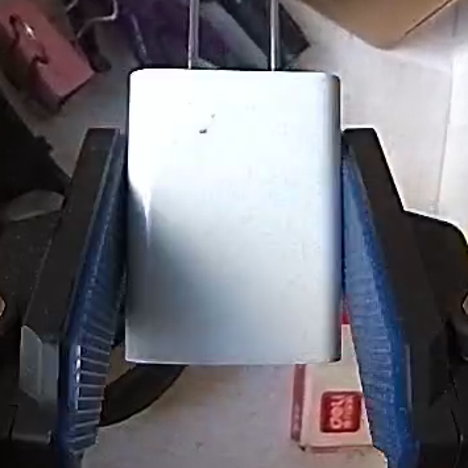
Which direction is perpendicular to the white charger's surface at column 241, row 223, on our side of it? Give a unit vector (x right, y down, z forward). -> [0.01, 0.01, -1.00]
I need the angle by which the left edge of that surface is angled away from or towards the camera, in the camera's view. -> 1 deg towards
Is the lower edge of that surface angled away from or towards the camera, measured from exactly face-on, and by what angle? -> 0 deg
